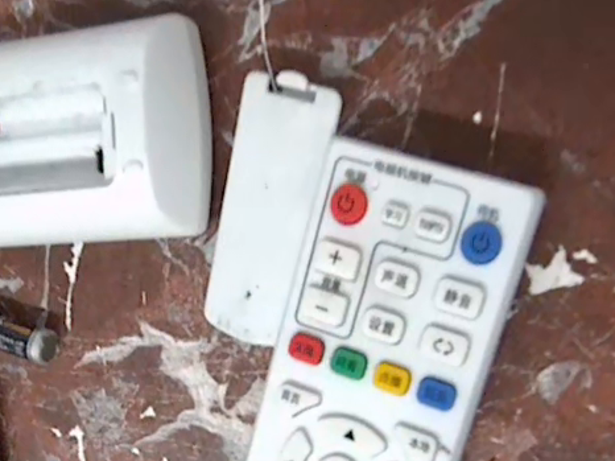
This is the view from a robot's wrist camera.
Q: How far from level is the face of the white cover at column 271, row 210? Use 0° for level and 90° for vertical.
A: 6°
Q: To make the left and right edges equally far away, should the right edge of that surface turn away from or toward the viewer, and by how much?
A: turn it away from the viewer by 21°
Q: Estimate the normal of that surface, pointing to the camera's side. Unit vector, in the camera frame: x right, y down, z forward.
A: (-0.33, 0.11, -0.94)
